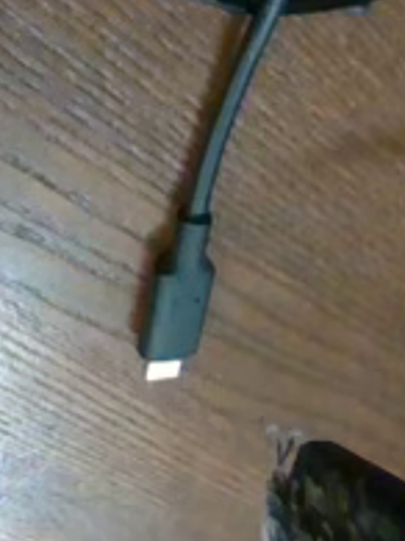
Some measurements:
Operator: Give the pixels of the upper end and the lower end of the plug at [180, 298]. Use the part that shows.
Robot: [201, 213] and [159, 384]
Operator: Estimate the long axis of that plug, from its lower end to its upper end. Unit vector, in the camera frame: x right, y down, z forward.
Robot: (0.21, -0.80, -0.57)
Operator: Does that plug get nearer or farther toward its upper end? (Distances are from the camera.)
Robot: Nearer.
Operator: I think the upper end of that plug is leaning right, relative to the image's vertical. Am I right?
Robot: Yep.
